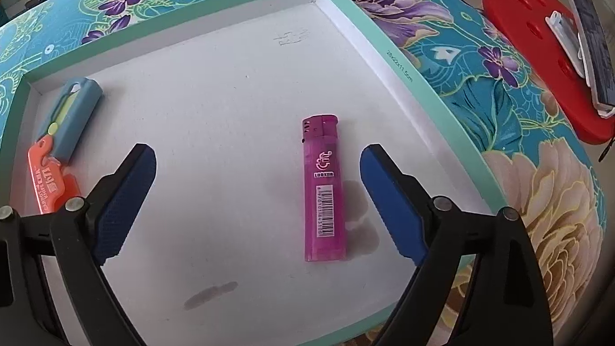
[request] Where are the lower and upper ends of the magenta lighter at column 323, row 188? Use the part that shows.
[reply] column 326, row 260 and column 317, row 115
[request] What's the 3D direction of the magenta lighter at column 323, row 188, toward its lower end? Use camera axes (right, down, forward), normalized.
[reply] (0.05, 0.95, -0.31)
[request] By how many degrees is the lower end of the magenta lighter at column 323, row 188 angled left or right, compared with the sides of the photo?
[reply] Right by 3°
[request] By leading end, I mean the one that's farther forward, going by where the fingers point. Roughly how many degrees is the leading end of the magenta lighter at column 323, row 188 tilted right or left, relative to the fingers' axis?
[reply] Right by 3°
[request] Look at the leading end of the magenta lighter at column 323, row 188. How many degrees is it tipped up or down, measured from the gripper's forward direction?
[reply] Up by 36°
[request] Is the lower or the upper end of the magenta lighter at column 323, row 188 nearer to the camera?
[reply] The lower end
